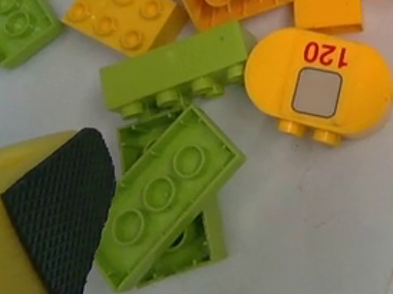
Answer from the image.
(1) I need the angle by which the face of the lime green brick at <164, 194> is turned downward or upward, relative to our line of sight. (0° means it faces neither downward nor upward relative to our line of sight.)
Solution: 5 degrees up
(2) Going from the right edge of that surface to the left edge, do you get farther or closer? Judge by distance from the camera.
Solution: Farther
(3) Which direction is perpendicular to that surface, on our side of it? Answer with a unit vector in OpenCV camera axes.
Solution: [-0.34, -0.14, -0.93]
